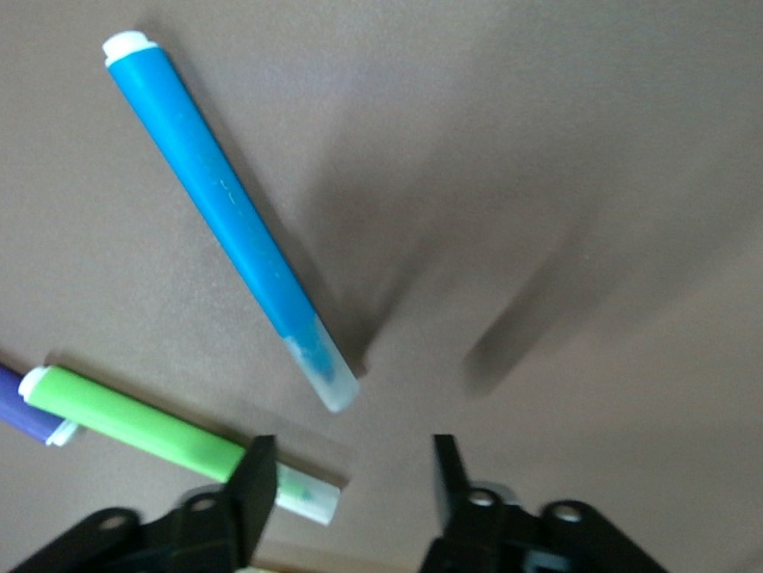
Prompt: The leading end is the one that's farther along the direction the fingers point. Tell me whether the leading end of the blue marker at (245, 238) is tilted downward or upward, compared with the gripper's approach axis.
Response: downward

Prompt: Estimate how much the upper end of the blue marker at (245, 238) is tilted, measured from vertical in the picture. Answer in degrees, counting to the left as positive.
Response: 32

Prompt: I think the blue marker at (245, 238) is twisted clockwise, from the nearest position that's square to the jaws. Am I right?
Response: no

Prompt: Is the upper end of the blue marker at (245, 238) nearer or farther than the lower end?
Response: nearer

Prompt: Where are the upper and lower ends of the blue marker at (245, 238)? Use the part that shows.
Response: (118, 34) and (350, 403)

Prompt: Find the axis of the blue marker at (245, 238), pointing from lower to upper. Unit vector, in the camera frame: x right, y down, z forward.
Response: [-0.43, -0.82, -0.39]

